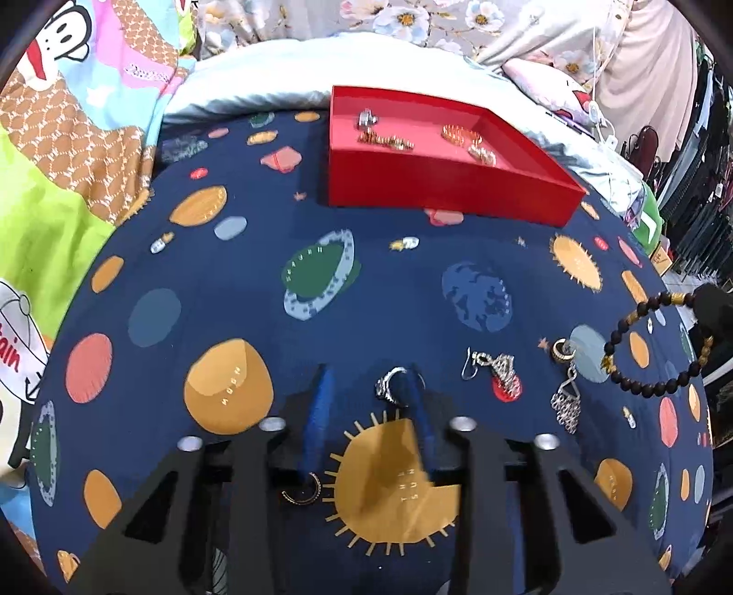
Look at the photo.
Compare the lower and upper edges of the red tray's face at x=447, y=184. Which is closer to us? the upper edge
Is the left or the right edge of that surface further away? the right edge
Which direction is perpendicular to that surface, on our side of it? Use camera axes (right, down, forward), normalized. (0.10, 0.82, -0.56)
